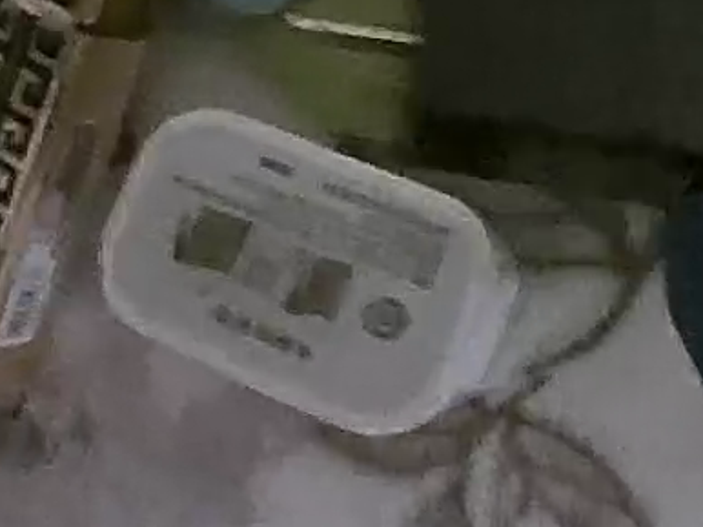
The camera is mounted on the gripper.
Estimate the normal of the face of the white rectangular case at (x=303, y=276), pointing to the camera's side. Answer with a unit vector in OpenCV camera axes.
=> (-0.22, 0.00, -0.98)
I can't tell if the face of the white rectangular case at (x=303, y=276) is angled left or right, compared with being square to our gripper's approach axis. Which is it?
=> left
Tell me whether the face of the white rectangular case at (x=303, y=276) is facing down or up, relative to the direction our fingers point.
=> up
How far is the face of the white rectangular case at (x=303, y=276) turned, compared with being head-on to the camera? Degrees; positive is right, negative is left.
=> -15
